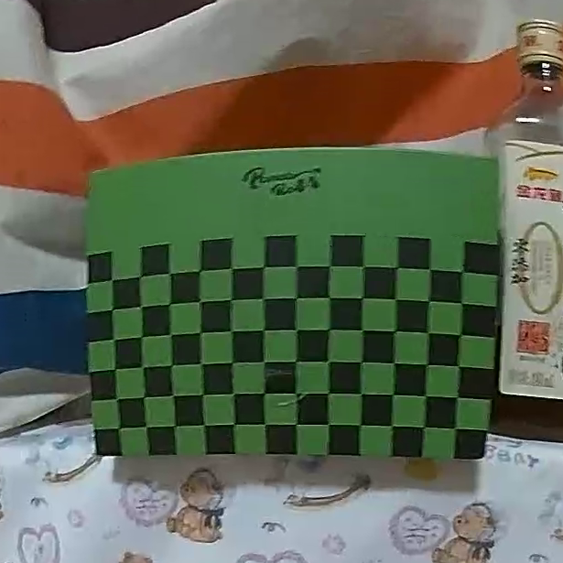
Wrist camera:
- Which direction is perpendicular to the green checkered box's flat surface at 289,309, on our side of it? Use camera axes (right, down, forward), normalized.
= x=-0.13, y=-0.07, z=-0.99
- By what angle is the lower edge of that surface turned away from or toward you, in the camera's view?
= toward by 1 degree
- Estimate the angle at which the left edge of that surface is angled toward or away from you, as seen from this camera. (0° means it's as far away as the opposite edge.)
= away by 7 degrees
